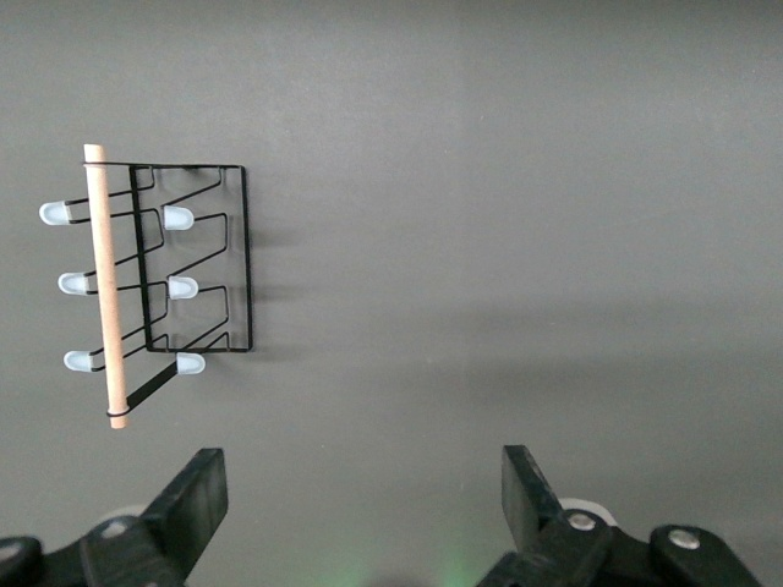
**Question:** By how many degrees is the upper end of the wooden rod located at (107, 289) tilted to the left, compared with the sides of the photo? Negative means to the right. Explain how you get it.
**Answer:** Ends: upper (93, 145); lower (120, 428)
Result: 5

